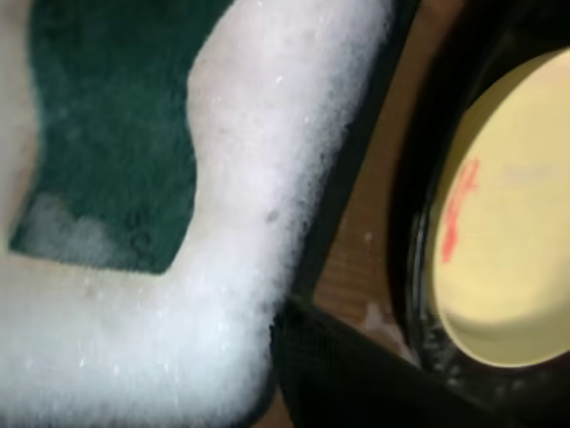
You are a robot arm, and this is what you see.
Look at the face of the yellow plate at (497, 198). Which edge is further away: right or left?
the right edge
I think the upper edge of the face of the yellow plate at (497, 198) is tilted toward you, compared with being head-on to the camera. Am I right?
yes
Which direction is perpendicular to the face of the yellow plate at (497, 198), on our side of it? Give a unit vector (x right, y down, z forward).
[0.60, 0.38, -0.70]
